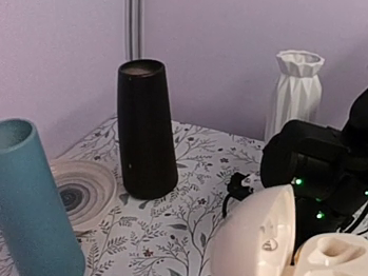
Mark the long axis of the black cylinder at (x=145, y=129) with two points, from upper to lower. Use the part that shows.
(x=141, y=59) and (x=154, y=198)
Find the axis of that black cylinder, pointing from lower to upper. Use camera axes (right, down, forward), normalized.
[-0.04, -0.88, -0.47]
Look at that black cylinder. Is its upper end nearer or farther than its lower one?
Nearer.
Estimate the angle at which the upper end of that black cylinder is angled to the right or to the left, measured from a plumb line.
0°.
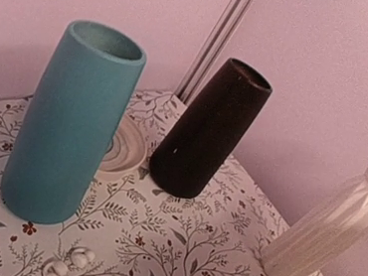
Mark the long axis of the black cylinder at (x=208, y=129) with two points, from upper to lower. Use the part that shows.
(x=254, y=69) and (x=162, y=189)
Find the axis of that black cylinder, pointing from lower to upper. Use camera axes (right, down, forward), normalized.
[0.54, -0.73, -0.43]
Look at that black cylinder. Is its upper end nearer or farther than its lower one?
Nearer.
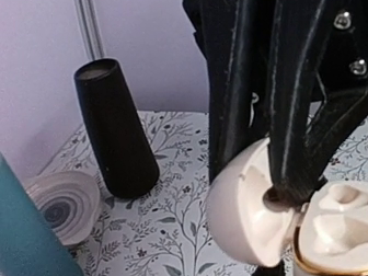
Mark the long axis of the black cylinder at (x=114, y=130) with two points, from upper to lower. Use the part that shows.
(x=91, y=62) and (x=141, y=196)
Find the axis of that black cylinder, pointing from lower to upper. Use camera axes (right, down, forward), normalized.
[-0.24, -0.82, -0.52]
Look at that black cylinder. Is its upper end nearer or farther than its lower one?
Nearer.
